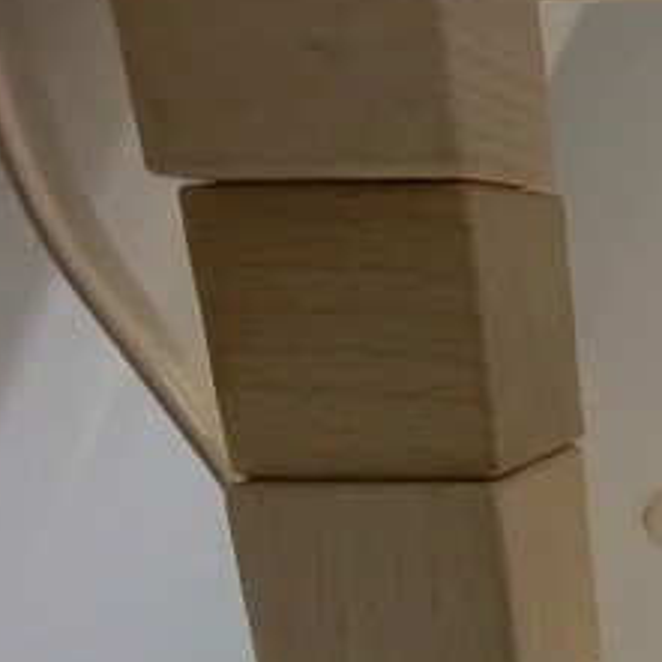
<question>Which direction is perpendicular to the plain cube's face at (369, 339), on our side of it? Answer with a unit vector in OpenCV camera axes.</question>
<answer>x=-0.40, y=0.16, z=-0.90</answer>
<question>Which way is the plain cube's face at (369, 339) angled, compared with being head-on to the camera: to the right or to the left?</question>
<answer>Left</answer>
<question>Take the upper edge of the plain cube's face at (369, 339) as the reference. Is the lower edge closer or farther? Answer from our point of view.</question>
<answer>Farther</answer>
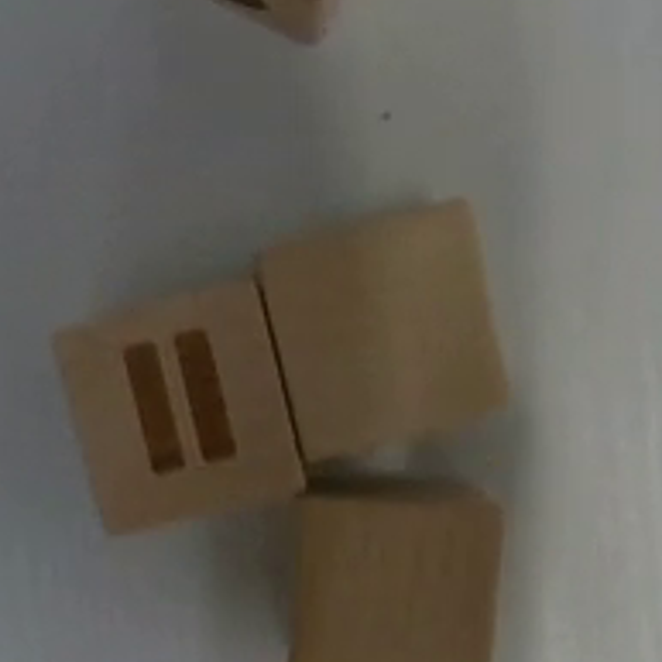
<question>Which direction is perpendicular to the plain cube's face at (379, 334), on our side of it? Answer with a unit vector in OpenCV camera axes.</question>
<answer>x=0.05, y=-0.01, z=-1.00</answer>
